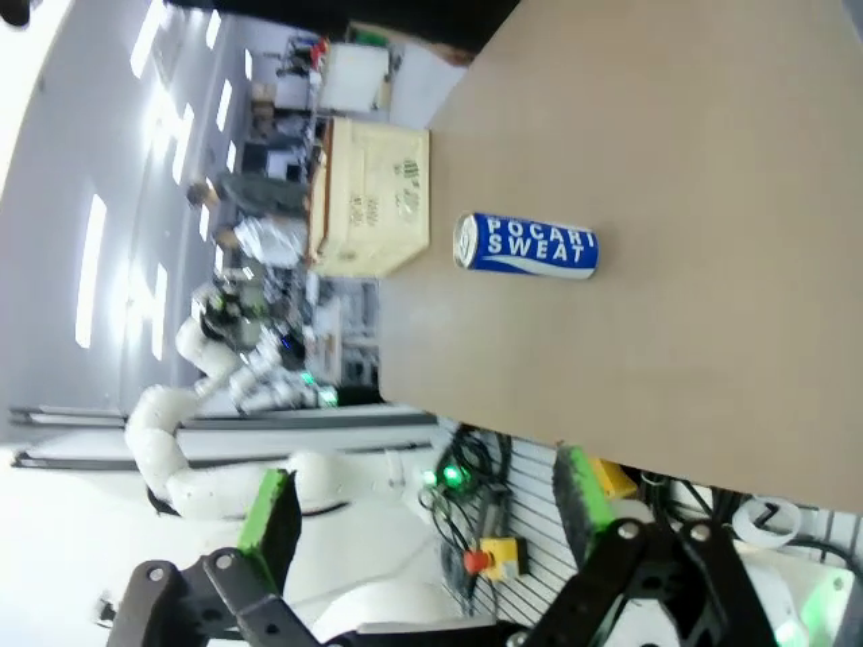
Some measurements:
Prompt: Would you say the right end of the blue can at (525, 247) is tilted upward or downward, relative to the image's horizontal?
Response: Down

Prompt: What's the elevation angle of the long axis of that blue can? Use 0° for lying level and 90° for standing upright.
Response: 88 degrees

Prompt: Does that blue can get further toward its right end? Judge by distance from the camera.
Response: Yes

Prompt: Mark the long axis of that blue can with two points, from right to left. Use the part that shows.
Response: (597, 259) and (453, 236)

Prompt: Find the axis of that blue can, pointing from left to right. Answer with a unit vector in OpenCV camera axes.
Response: [0.94, 0.06, 0.33]

